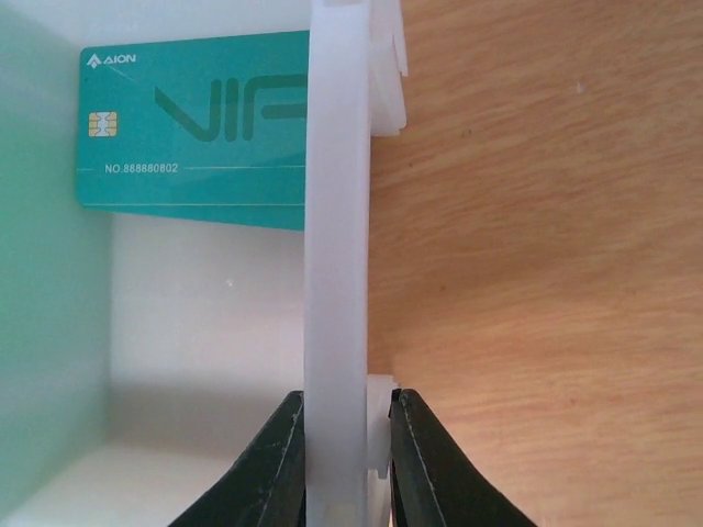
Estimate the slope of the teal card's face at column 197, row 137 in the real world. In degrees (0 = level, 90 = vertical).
3°
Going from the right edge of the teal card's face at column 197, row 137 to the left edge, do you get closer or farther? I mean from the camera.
farther
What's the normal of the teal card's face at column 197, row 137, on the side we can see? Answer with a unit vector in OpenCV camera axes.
[-0.17, 0.06, -0.98]
